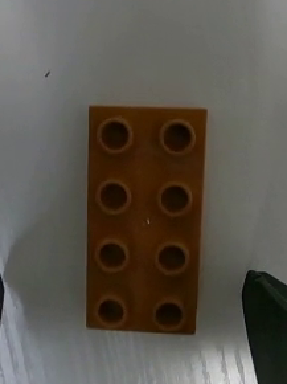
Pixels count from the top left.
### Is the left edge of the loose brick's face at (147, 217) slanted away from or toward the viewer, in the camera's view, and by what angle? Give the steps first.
Normal (right, down, forward): (-0.04, 0.12, -0.99)
Result: 2° away from the viewer.

